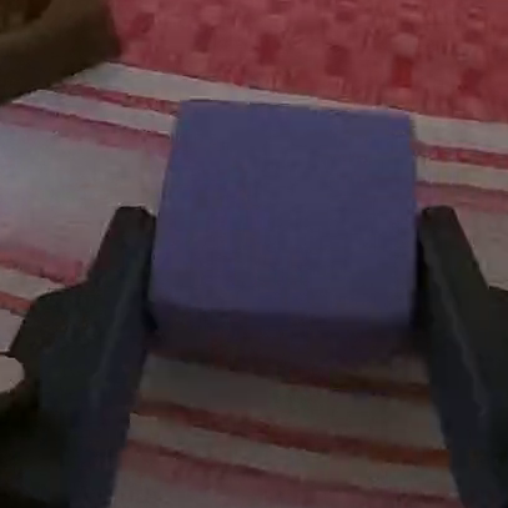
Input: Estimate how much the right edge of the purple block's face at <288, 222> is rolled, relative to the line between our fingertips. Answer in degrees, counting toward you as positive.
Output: 0
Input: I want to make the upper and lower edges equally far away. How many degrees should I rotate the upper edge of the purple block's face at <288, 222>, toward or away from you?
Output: Turn it 24 degrees toward me
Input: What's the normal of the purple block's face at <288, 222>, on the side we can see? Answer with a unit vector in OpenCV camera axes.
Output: [-0.03, -0.36, -0.93]
